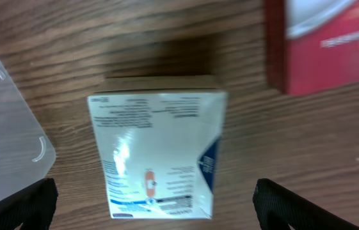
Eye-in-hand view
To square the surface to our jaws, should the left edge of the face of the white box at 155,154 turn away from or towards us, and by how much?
turn it 2° away from us
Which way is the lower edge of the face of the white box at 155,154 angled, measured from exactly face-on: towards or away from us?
away from us
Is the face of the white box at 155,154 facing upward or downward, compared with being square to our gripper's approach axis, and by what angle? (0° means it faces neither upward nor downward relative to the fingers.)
1° downward
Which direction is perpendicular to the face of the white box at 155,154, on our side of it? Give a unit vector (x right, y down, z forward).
(0.14, 0.44, -0.89)
